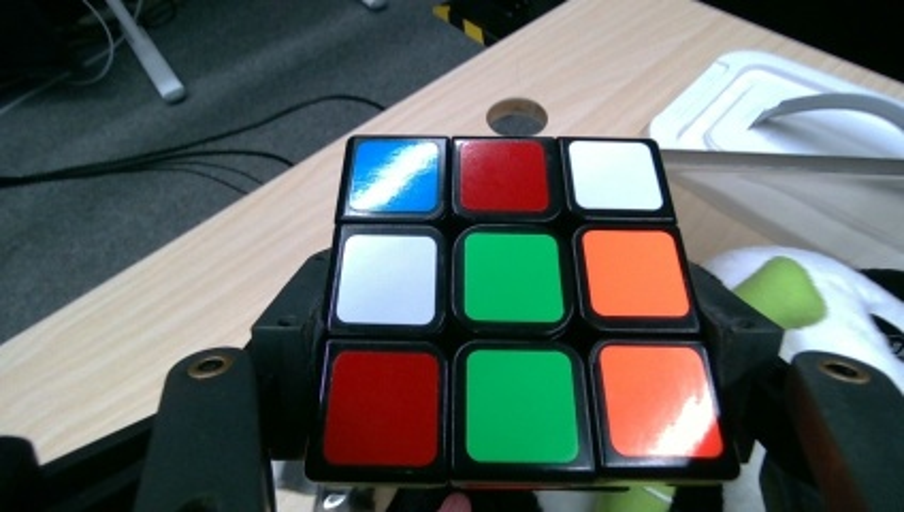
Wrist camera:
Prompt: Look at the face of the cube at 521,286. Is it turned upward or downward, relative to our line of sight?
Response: up

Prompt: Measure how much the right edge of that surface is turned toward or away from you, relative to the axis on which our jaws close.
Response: 0°

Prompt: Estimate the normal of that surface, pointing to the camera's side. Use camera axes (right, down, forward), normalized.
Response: x=0.00, y=-0.46, z=-0.89

